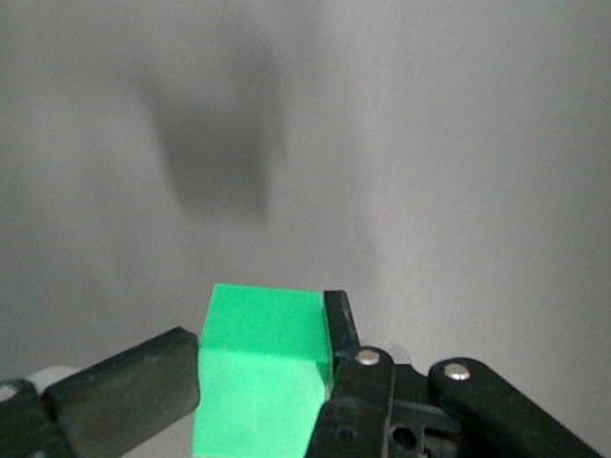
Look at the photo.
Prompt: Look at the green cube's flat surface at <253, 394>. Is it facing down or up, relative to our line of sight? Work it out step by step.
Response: Normal (right, down, forward): x=-0.09, y=0.32, z=-0.94
Result: down

